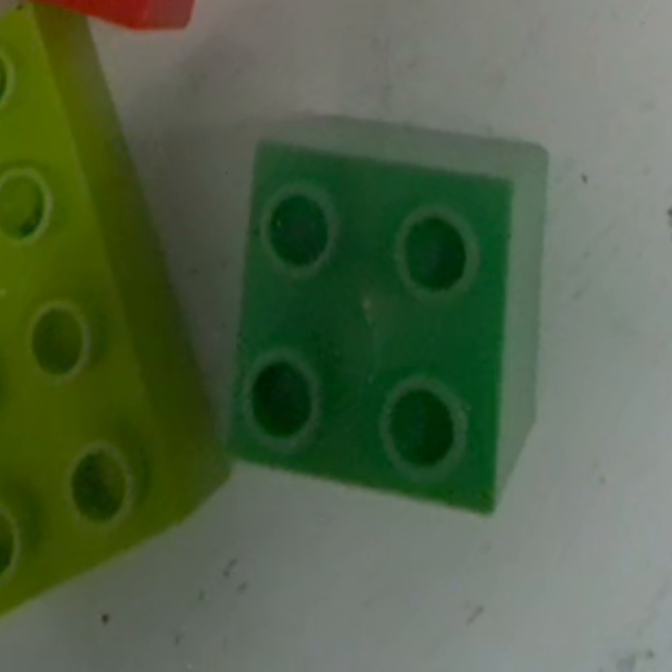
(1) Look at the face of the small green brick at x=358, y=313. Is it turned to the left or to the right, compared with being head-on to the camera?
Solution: to the left
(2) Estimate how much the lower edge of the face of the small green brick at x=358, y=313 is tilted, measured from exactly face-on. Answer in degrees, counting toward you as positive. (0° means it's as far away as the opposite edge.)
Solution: -12
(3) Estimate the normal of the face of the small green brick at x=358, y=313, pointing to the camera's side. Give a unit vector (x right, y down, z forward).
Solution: (-0.24, 0.22, -0.95)
